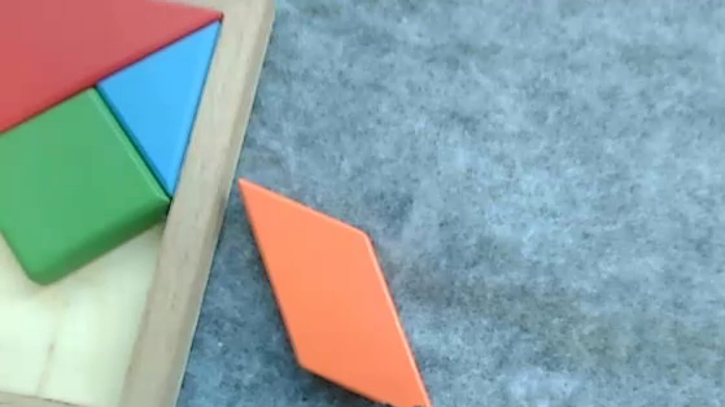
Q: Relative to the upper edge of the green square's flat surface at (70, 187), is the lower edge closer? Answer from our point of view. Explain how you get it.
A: Normal (right, down, forward): (-0.03, -0.37, -0.93)
Result: yes
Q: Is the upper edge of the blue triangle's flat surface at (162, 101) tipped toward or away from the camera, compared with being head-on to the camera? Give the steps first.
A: Normal (right, down, forward): (-0.02, -0.38, -0.93)
Result: away
